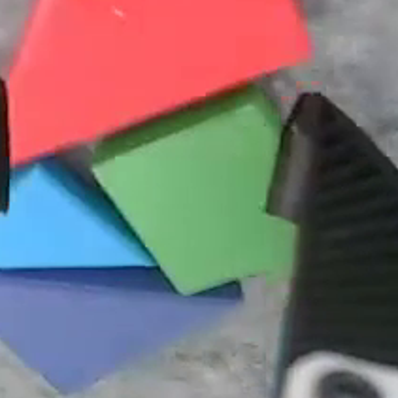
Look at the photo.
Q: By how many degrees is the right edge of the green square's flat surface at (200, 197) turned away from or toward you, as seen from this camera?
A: 4° away.
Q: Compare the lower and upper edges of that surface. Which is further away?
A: Lower.
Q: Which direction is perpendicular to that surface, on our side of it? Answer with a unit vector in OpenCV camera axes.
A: (0.05, 0.67, -0.74)
